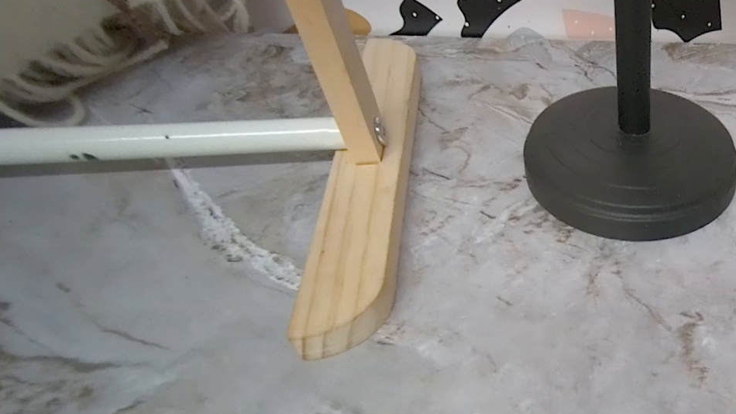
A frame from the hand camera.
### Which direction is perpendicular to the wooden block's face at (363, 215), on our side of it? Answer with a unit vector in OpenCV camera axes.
x=-0.28, y=-0.77, z=-0.57

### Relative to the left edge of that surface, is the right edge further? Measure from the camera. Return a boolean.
False

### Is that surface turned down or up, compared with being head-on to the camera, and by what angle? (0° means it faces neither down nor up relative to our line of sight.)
Up by 53 degrees.

